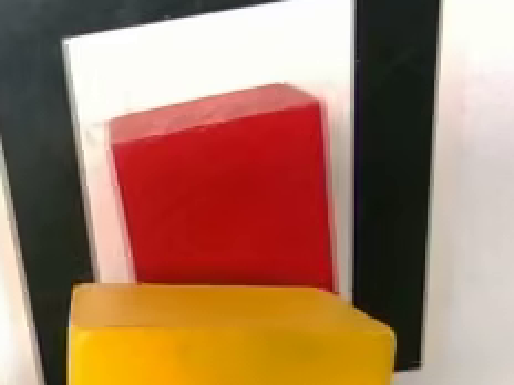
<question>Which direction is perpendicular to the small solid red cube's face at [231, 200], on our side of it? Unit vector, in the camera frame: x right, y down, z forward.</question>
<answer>[0.11, 0.17, -0.98]</answer>
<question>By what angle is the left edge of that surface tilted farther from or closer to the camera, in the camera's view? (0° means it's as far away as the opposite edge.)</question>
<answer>5° closer to the camera</answer>
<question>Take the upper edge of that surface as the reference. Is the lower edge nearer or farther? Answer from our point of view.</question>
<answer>farther</answer>
